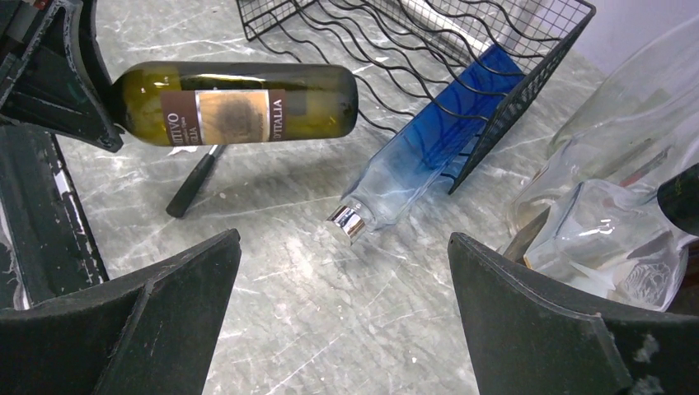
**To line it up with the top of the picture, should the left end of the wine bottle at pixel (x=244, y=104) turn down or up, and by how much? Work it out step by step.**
Ends: left (x=108, y=105); right (x=358, y=103)
Result: 0°

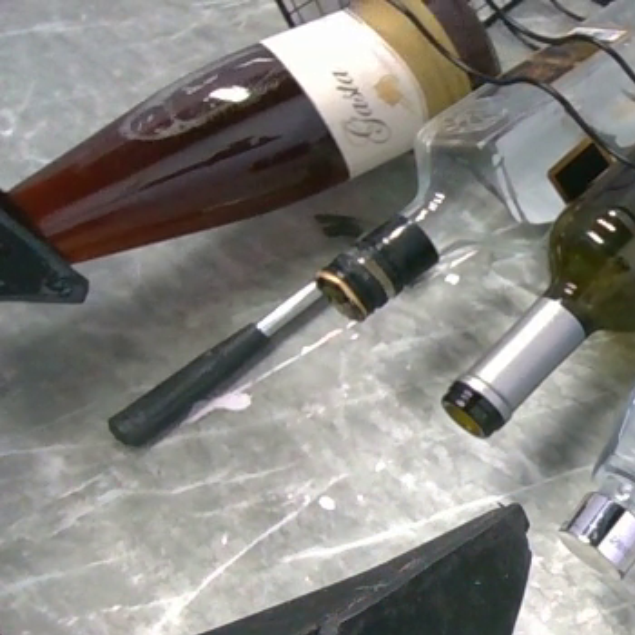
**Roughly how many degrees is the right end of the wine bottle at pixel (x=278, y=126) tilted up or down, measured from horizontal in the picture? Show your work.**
Ends: right (x=487, y=35); left (x=27, y=233)
Result: up by 23°

